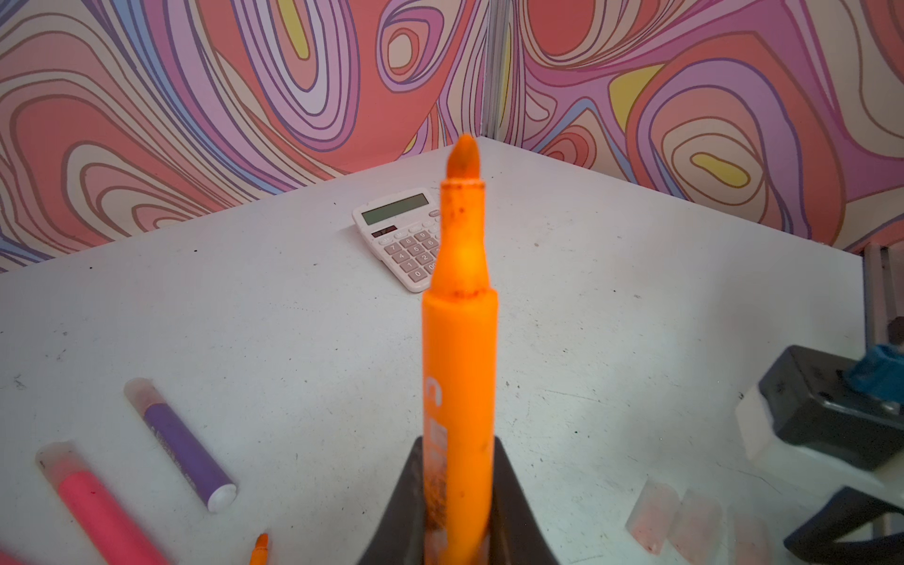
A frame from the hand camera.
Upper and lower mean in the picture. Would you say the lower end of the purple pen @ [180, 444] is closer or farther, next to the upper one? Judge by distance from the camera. Closer
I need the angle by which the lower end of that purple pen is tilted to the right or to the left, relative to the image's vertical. Right by 39°
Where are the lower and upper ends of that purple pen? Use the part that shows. [228, 505] and [130, 381]
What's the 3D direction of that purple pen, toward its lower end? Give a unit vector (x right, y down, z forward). x=0.83, y=0.35, z=-0.43
